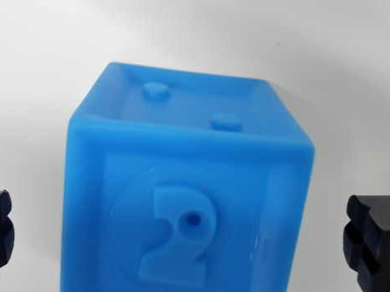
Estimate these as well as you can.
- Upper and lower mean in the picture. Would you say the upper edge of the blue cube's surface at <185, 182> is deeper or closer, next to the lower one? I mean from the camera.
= closer
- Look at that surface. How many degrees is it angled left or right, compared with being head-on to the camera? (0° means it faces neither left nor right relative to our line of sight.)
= 1 degree right
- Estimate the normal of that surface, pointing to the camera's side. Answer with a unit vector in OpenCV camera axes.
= x=0.04, y=0.35, z=-0.94
